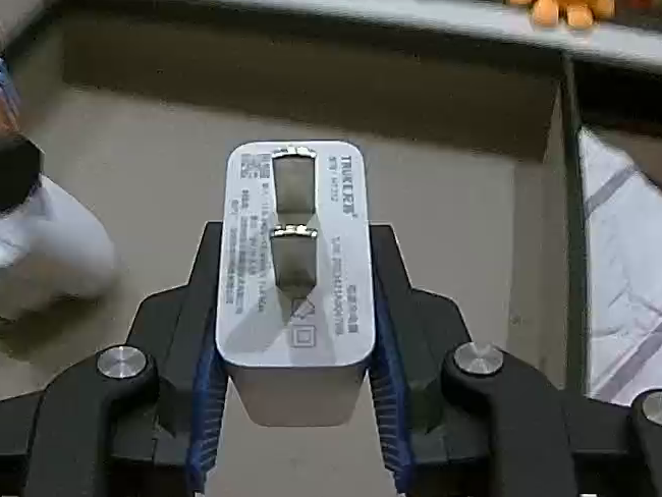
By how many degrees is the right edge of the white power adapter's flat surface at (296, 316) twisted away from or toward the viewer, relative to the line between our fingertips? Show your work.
Normal (right, down, forward): (0.06, -0.52, -0.85)
Line between the fingertips: (1.00, -0.01, 0.06)
Result: 1° away.
